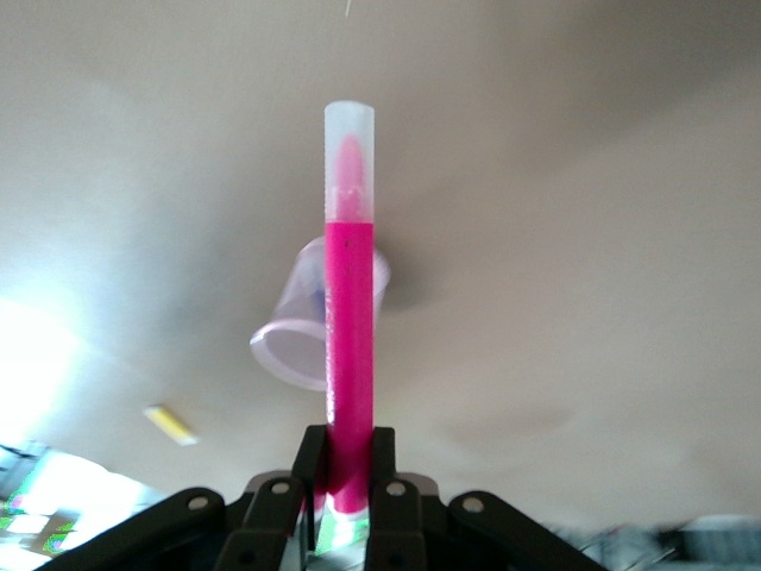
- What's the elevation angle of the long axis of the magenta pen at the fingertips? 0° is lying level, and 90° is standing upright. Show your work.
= Ends: upper <348, 102>; lower <350, 517>
Axis, lower to upper (right, down, forward): [0.00, -1.00, -0.07]
Up: [-0.22, 0.73, -0.65]
Result: 43°
